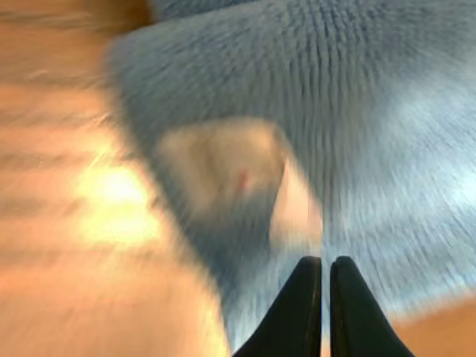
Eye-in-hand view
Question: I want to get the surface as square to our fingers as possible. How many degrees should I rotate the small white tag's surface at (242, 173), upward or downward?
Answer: 0°

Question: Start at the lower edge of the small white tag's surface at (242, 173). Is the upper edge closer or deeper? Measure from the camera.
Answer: Closer

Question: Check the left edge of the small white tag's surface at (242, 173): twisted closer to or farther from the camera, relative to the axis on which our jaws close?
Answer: Closer

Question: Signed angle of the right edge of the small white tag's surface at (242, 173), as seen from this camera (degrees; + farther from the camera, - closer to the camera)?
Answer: 3

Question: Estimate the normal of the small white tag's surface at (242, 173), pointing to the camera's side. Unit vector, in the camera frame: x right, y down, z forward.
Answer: [0.03, 0.52, -0.85]

